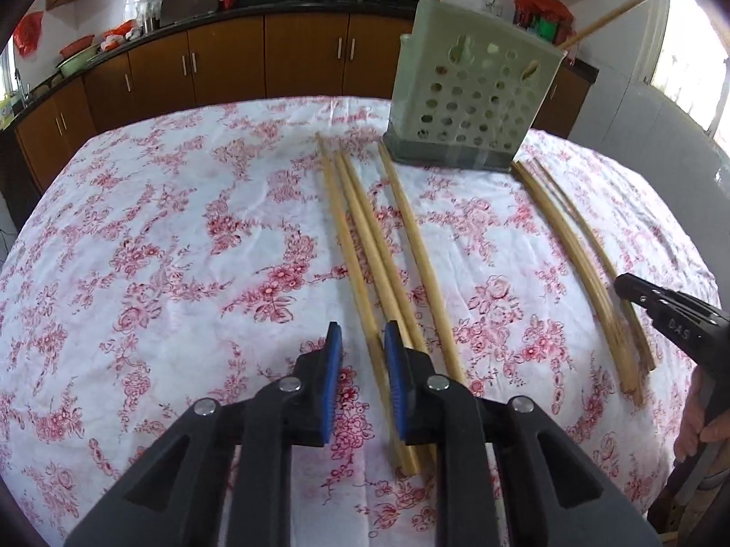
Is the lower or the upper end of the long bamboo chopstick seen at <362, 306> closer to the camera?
the lower end

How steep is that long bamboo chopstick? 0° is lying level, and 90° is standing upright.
0°

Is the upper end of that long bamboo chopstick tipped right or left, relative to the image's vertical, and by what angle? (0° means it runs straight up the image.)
14° left

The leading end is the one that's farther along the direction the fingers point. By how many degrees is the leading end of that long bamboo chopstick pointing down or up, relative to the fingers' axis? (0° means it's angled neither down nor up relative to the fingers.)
39° up

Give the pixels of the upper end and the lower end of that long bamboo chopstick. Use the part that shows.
<320, 134> and <407, 476>

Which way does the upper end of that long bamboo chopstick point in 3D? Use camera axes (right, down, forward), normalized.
[-0.23, -0.81, 0.53]

